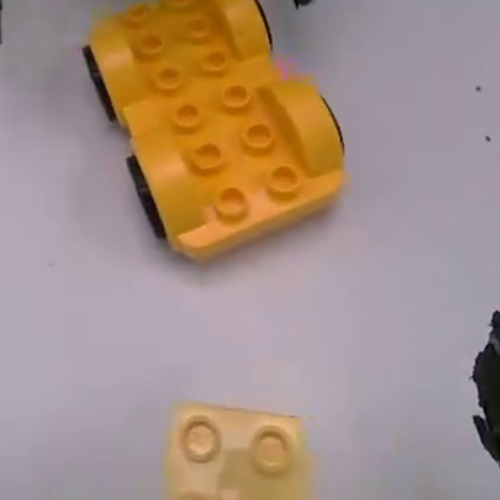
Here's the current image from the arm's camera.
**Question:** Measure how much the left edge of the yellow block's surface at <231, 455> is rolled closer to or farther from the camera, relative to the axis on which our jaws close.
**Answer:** 4 degrees farther

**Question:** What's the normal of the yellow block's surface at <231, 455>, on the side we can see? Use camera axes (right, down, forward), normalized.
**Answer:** x=0.02, y=-0.29, z=-0.96

